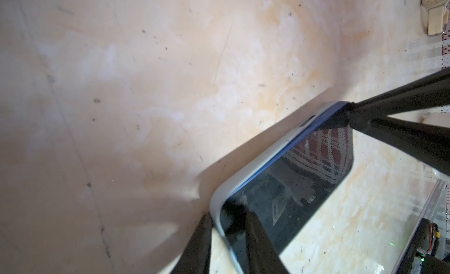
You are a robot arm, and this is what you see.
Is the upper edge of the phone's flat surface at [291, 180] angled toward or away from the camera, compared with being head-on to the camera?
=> Toward
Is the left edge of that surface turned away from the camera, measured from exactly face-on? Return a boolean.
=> False
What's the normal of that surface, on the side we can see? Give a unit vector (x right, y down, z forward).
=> [0.41, 0.08, -0.91]
